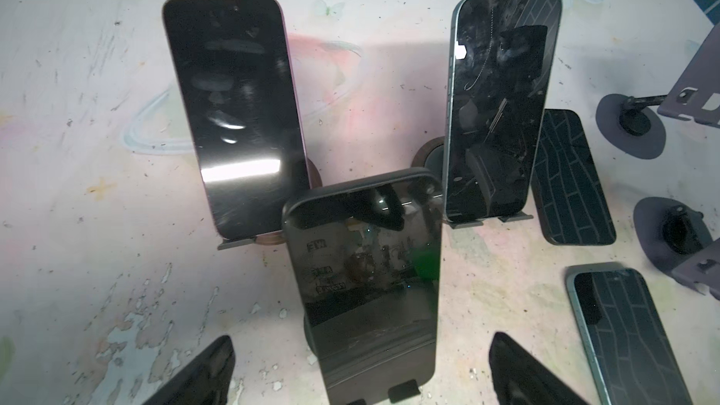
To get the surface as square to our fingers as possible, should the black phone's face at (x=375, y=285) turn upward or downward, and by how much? 0 deg.
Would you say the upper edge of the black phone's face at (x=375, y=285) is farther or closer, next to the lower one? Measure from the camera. Closer.
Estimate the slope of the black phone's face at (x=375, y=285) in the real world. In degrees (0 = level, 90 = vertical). 49 deg.
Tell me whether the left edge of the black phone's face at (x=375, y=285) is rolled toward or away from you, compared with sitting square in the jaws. Toward.
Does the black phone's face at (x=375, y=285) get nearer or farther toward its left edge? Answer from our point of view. Nearer.
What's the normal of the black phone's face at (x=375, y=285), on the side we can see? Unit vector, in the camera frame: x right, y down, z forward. [0.24, 0.46, -0.85]
